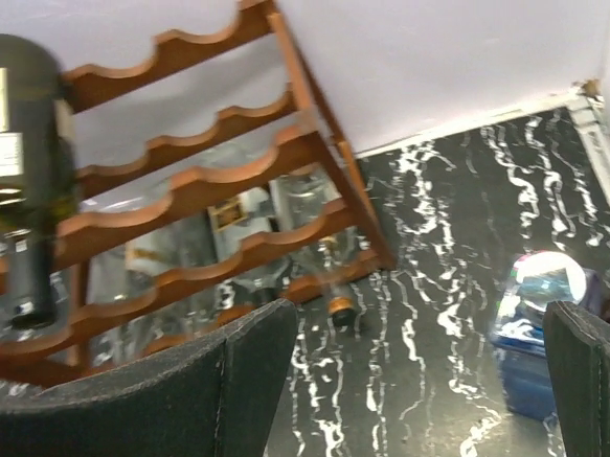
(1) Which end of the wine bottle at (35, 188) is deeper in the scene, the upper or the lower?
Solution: upper
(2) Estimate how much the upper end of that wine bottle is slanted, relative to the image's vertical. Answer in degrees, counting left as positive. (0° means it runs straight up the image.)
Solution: -4
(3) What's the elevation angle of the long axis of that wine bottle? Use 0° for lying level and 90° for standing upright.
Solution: 7°
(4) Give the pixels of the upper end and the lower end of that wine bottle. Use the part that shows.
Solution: (46, 44) and (24, 328)
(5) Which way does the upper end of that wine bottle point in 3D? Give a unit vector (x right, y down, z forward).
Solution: x=-0.13, y=-0.88, z=0.45
